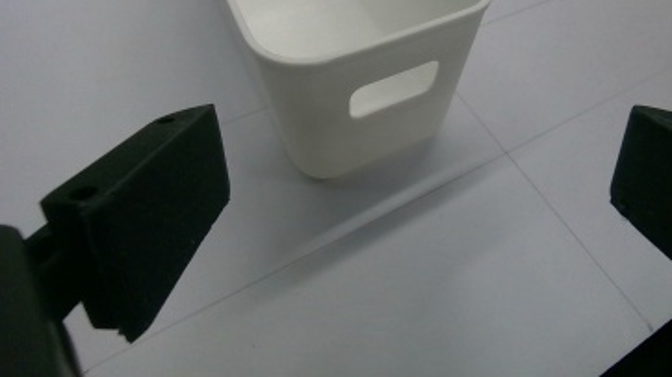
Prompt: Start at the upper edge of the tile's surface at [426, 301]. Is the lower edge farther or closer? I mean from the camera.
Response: closer

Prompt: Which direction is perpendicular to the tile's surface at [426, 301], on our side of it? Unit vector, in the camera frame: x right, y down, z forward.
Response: [-0.07, -0.46, -0.89]

